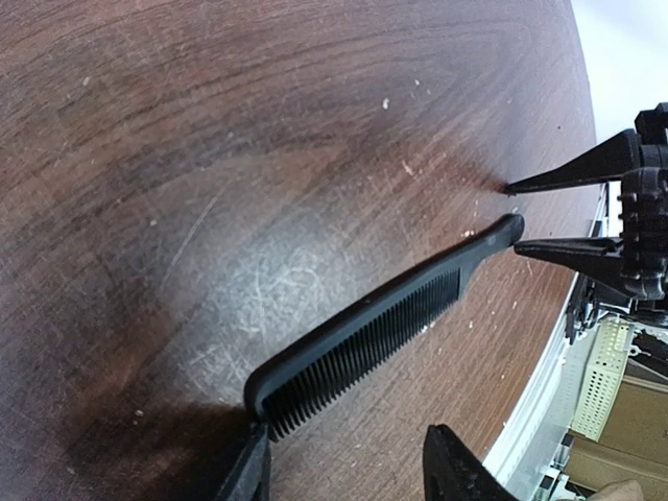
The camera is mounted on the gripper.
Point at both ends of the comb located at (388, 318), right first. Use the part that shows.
(519, 215) and (250, 413)

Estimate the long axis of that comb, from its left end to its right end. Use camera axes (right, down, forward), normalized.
x=0.74, y=-0.37, z=0.56

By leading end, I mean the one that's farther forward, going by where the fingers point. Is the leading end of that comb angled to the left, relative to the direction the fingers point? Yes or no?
no

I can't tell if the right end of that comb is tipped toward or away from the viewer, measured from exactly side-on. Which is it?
away from the viewer

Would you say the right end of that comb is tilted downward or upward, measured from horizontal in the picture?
upward

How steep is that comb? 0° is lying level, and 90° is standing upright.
0°

